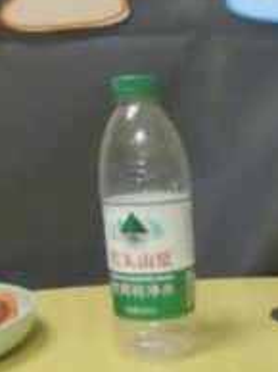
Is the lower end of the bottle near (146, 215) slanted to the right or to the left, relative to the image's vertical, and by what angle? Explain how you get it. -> Ends: lower (157, 358); upper (131, 75)
Result: 5 deg right.
